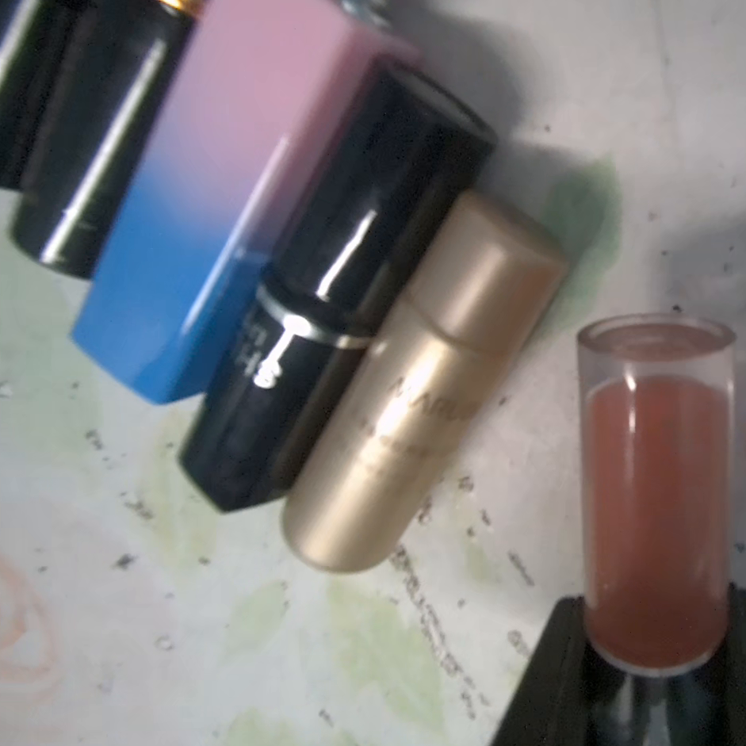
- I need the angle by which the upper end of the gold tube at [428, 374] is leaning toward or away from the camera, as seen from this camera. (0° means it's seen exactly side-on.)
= 31 deg toward.
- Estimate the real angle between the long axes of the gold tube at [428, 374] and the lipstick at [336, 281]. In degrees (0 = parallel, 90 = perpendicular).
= 2 deg.
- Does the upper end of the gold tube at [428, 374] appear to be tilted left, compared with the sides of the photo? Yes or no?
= No.
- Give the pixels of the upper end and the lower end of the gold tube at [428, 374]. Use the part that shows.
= [524, 216] and [313, 566]
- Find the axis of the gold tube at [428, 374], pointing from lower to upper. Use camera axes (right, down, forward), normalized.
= [0.42, -0.76, -0.50]
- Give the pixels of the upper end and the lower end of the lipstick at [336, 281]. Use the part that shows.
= [447, 92] and [205, 504]
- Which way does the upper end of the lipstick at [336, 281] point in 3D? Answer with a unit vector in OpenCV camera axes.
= [0.44, -0.74, -0.51]
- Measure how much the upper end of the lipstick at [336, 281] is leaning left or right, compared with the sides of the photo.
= 30 deg right.
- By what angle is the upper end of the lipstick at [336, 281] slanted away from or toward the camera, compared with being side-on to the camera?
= 29 deg toward.
